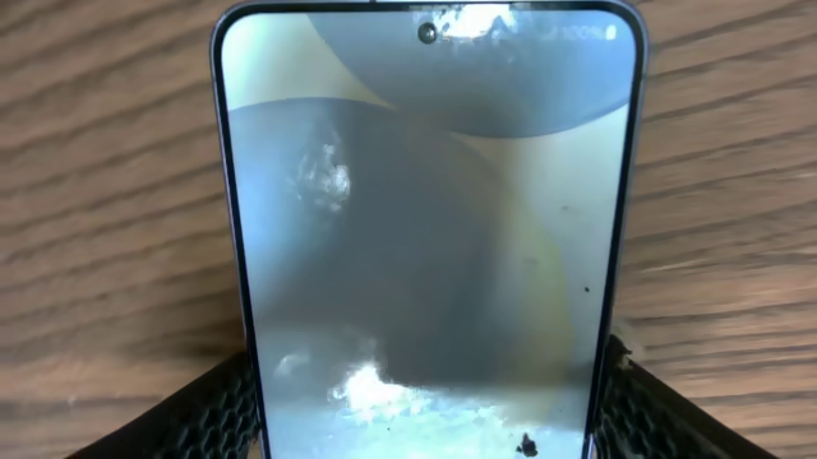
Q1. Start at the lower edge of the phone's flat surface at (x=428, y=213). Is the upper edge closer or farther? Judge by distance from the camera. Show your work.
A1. Normal (right, down, forward): x=-0.05, y=0.28, z=-0.96
Result: closer

